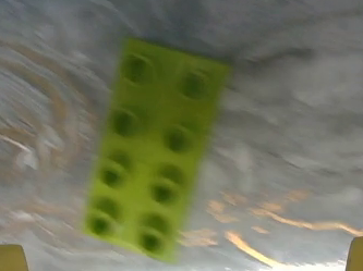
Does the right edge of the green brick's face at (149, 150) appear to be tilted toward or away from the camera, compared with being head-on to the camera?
toward
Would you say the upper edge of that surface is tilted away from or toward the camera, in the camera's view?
toward
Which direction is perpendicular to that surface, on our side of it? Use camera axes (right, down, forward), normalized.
(-0.18, 0.21, -0.96)
